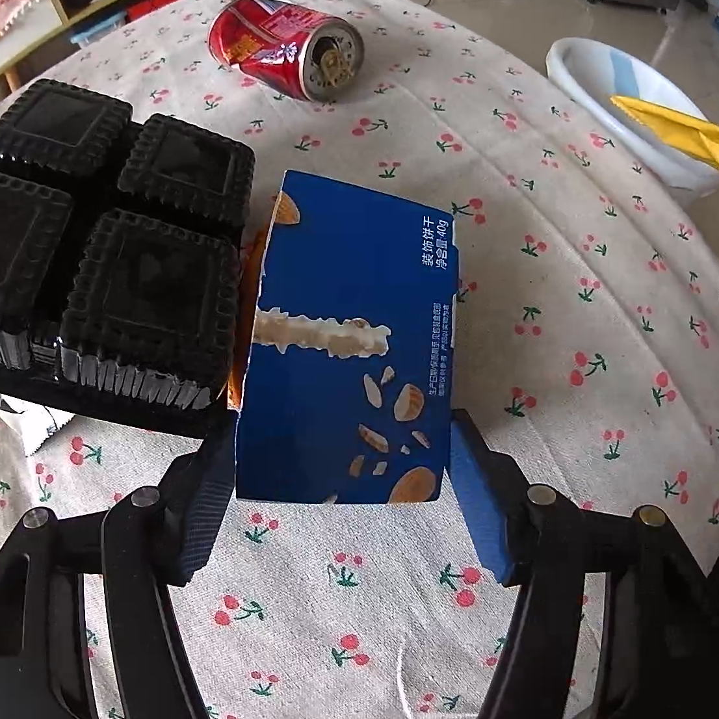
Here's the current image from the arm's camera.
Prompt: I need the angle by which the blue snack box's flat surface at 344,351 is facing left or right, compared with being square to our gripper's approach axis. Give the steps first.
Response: Normal (right, down, forward): x=0.33, y=-0.07, z=-0.94
Fingers: x=-0.04, y=-0.37, z=0.93
Result: right by 19 degrees

